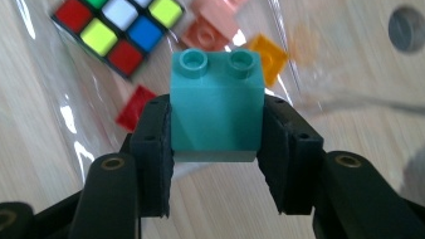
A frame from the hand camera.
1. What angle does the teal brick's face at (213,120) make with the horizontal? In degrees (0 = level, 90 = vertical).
21°.
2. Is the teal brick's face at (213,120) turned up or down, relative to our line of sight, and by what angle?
Down by 19°.
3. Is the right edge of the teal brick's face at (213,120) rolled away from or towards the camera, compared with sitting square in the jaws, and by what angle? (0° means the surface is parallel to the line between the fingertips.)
Towards the camera by 2°.
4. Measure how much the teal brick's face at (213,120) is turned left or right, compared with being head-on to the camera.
Right by 3°.
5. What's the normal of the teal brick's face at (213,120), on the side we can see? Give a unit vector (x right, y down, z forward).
x=0.05, y=0.33, z=-0.94
